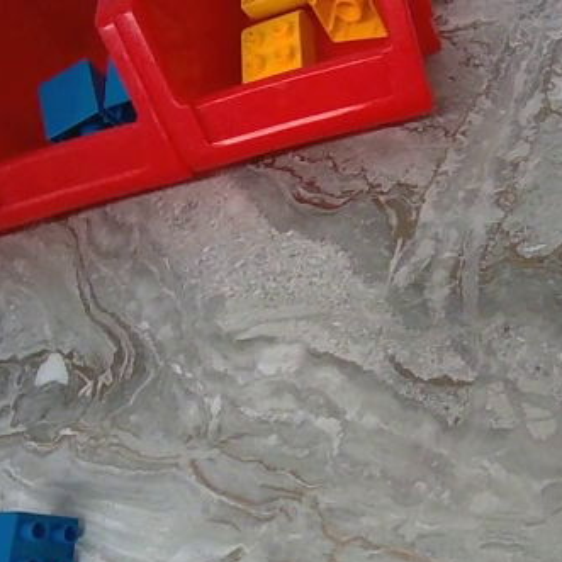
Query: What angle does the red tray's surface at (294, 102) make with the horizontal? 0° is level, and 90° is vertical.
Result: 56 degrees.
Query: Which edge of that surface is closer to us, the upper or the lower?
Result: Upper.
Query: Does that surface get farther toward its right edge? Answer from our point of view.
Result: No.
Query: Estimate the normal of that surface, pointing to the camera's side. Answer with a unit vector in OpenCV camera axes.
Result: x=-0.32, y=0.49, z=-0.81
